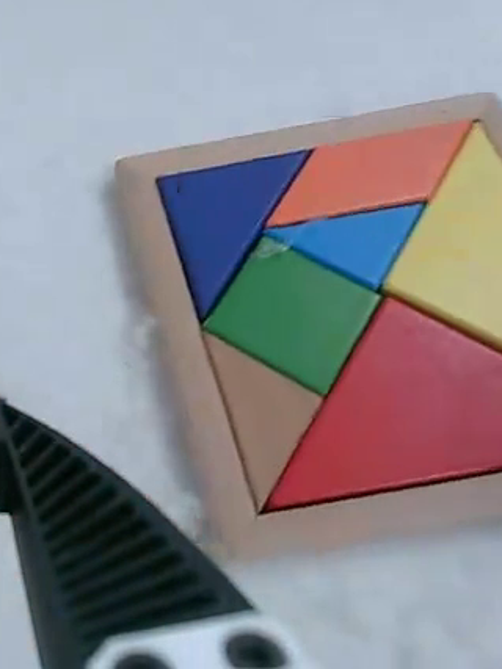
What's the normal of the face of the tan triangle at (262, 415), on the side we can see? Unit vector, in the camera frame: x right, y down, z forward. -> [0.14, -0.38, -0.91]
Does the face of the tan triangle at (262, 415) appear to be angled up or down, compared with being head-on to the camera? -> Up
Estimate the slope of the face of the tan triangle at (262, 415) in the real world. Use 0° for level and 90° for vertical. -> 2°
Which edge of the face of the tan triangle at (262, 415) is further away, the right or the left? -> The right edge
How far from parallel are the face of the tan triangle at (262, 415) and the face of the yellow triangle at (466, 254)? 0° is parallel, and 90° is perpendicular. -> 3°
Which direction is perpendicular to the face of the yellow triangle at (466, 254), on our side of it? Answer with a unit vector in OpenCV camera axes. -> [0.18, -0.40, -0.90]
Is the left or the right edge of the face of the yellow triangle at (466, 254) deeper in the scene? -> The right edge
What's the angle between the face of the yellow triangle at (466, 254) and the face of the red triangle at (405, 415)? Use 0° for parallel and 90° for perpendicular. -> 2°
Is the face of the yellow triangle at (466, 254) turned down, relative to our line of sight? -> No
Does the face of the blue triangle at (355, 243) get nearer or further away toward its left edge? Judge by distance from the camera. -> Nearer
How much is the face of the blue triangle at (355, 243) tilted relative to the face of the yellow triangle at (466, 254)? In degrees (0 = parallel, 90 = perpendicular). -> 3°
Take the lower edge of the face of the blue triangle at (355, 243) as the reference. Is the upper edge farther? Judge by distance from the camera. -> Yes
